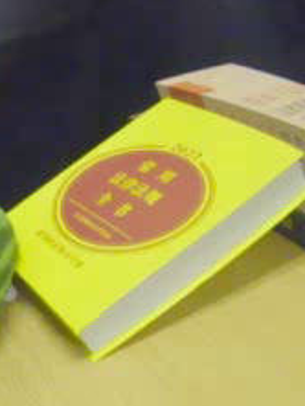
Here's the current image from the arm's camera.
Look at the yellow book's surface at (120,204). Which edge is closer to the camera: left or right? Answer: right
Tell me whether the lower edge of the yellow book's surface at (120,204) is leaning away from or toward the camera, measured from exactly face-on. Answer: toward
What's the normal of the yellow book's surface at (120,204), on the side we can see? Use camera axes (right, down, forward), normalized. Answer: [-0.33, -0.71, -0.62]
